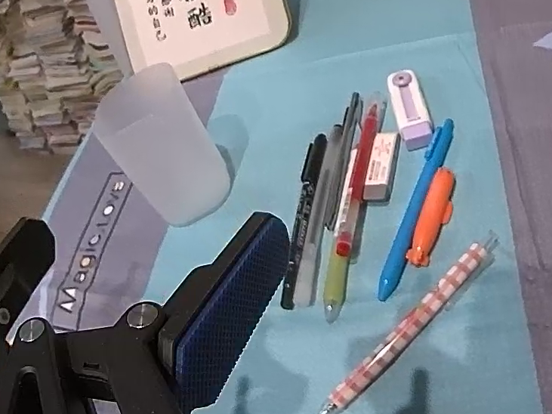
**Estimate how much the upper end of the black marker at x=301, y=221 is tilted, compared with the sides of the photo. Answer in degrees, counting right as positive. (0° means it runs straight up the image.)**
11

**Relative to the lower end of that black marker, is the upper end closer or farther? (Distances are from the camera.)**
farther

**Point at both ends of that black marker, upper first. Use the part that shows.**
x=320, y=133 and x=286, y=309

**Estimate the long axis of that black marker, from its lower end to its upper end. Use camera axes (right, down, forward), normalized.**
x=0.22, y=-0.84, z=0.49

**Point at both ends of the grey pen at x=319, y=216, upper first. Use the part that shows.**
x=341, y=125 and x=300, y=307

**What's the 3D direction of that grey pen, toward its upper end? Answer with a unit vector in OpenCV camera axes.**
x=0.27, y=-0.82, z=0.51

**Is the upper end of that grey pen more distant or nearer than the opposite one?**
more distant

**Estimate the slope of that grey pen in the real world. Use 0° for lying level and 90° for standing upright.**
1°

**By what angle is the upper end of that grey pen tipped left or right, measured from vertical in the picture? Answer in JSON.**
{"direction": "right", "degrees": 13}

